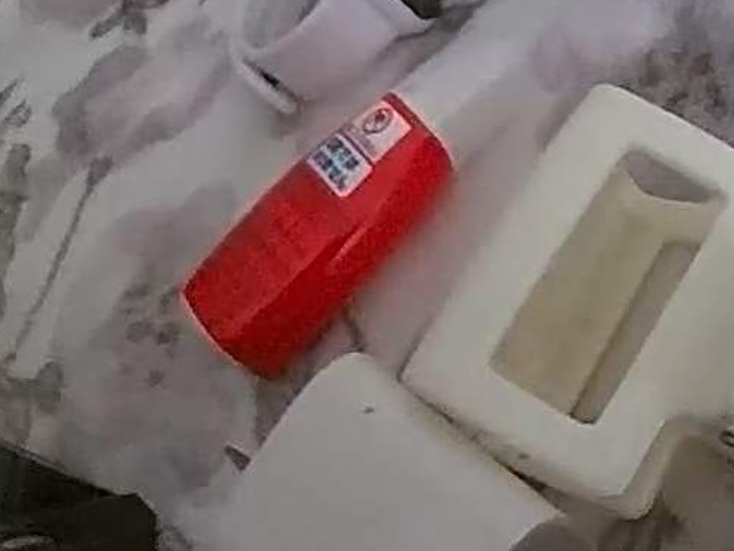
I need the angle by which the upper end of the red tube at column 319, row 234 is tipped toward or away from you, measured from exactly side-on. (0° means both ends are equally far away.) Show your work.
Ends: upper column 423, row 118; lower column 224, row 355
Axis, lower to upper (right, down, forward): (0.66, -0.75, 0.00)
Result: 0 deg
